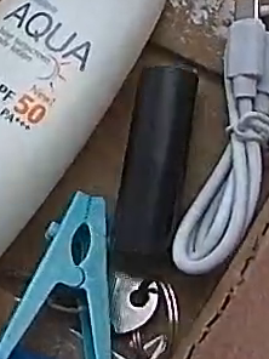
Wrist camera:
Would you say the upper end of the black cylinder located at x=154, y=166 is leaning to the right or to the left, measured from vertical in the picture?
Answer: To the right
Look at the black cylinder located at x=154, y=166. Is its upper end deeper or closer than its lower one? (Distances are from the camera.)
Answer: Deeper
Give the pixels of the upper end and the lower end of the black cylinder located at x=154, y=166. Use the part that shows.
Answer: x=171, y=62 and x=136, y=268
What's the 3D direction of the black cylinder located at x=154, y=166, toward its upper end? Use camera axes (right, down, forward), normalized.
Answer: x=0.16, y=-0.97, z=0.18
